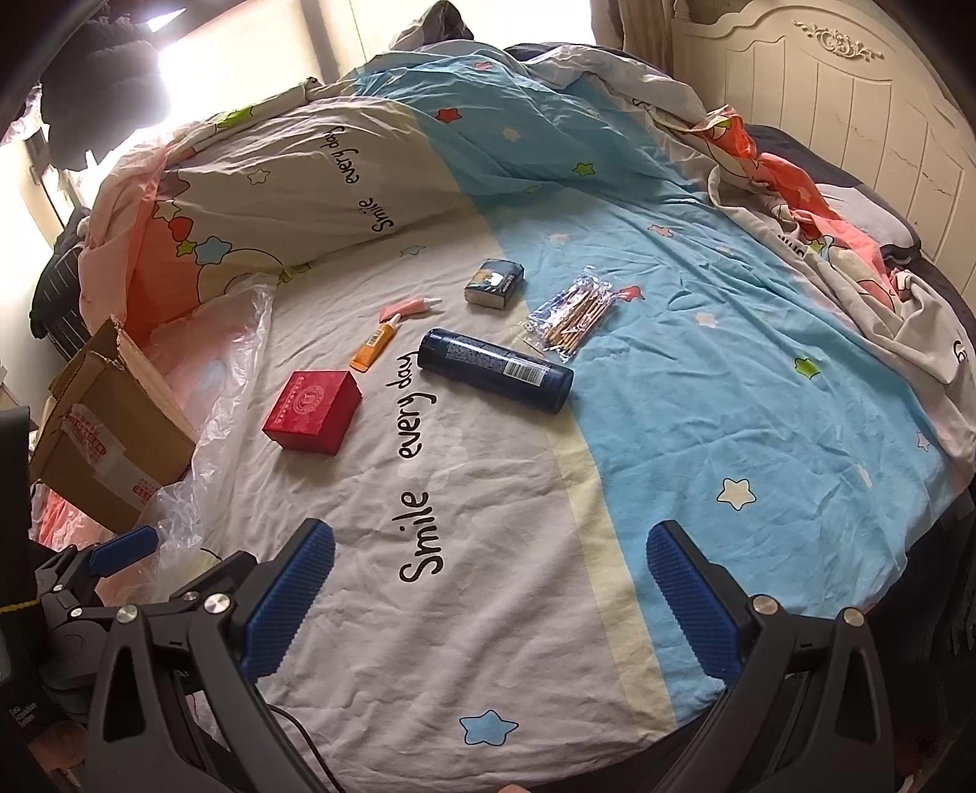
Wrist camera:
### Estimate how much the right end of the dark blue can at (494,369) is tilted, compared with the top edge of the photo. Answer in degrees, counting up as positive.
-20

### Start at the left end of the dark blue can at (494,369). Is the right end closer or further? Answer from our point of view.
Closer

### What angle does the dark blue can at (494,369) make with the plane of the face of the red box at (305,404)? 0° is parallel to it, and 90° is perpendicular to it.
2 deg

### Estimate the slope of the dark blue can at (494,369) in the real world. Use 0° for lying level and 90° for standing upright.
1 deg

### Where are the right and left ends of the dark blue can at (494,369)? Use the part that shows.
(567,397) and (420,343)

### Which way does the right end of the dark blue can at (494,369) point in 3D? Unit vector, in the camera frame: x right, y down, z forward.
[0.85, 0.35, -0.40]

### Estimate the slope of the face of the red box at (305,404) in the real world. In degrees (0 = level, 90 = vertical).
1 deg

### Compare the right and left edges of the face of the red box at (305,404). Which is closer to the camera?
Right

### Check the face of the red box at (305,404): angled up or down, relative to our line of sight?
Up

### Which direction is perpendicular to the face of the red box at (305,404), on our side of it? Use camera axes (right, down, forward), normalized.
[-0.16, -0.61, -0.78]

